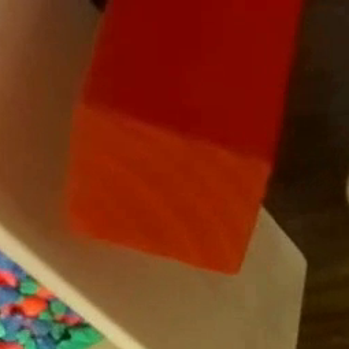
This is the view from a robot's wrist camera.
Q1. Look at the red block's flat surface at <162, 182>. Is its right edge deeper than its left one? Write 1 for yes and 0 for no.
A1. 0

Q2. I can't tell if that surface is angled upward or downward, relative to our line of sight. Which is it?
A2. down

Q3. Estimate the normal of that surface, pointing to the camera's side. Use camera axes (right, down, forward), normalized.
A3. [-0.25, 0.66, -0.71]

